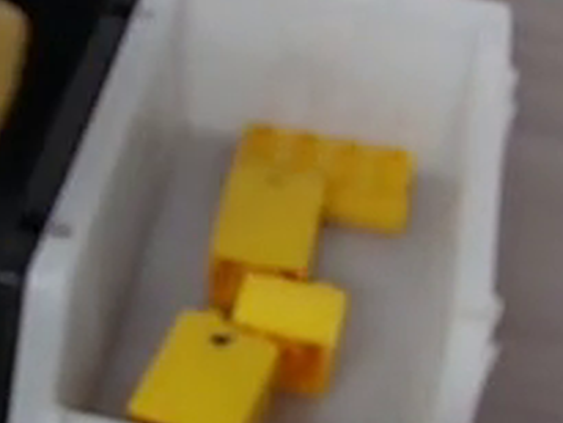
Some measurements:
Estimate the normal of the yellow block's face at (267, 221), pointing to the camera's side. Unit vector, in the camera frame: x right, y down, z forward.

(0.07, -0.66, -0.75)

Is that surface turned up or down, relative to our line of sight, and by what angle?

Up by 41 deg

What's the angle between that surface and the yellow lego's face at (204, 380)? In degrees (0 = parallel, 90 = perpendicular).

3 deg

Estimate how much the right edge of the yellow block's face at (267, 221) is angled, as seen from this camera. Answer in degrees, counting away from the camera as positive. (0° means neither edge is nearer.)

4

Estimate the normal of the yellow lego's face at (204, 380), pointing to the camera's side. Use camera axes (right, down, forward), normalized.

(0.05, -0.61, -0.79)

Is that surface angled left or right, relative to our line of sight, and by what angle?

0 deg

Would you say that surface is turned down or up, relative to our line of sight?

Up

